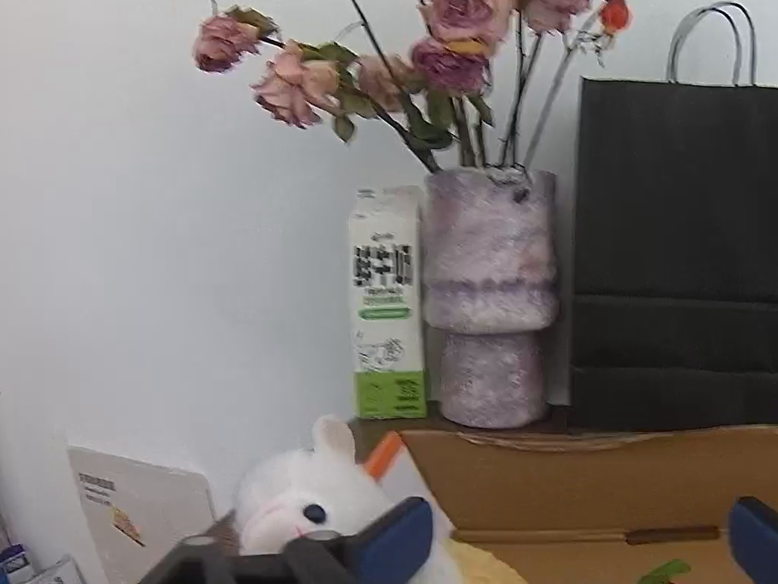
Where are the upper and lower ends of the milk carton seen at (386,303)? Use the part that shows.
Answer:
(384,187) and (394,419)
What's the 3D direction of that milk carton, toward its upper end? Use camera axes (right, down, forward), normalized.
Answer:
(-0.05, -1.00, -0.07)
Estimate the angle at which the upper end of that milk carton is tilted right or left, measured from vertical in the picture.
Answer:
2° left
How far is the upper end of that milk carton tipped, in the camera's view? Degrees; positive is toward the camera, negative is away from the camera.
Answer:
5
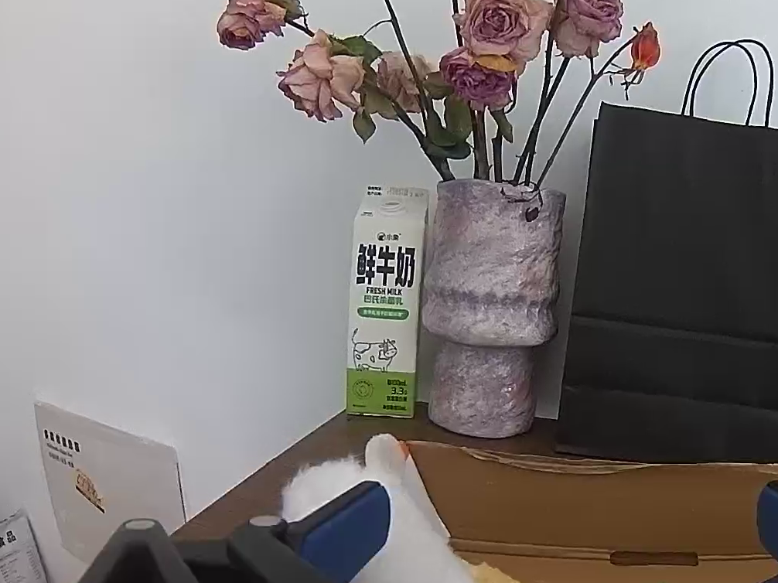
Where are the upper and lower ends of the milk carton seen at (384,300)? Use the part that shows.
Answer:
(397,186) and (375,415)
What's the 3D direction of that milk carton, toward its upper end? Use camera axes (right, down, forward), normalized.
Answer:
(0.10, -0.99, -0.10)
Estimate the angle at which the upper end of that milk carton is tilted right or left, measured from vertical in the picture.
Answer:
5° right
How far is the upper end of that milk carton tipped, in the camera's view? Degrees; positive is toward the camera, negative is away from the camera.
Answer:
7
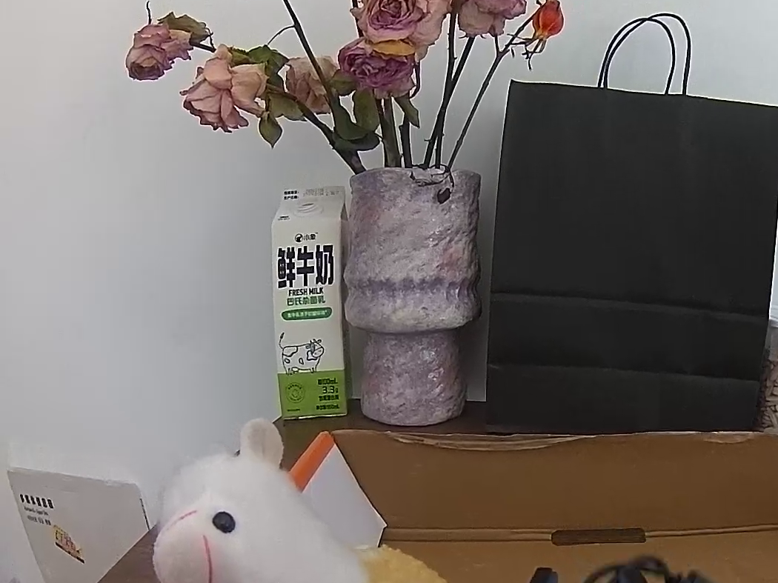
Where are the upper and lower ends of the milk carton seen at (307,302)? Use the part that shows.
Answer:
(310,188) and (312,417)
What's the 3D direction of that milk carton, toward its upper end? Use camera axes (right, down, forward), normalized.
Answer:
(0.00, -1.00, -0.08)
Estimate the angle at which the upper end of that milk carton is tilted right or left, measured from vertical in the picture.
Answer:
1° left
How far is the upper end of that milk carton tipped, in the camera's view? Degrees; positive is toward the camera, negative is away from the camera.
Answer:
5
